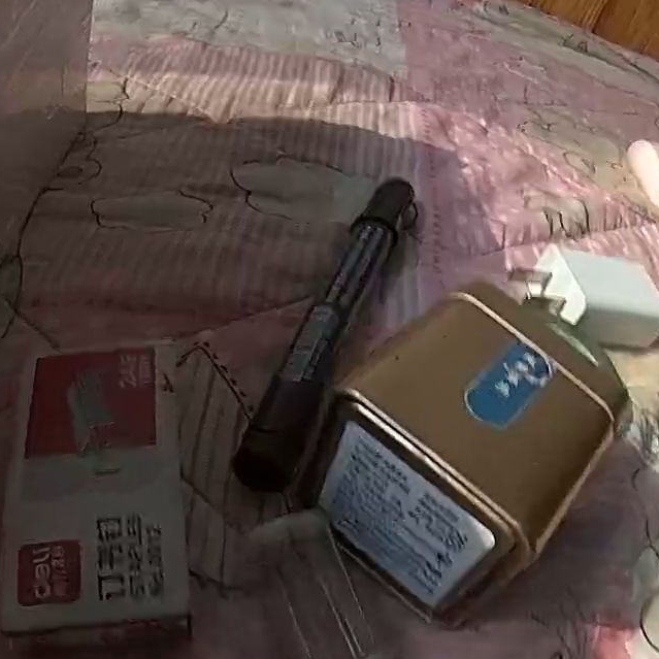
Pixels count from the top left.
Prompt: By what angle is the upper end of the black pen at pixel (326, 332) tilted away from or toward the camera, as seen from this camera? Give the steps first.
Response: Ends: upper (404, 180); lower (253, 489)
Axis, lower to upper (right, down, forward): (0.30, -0.64, 0.70)
Result: Away by 49 deg

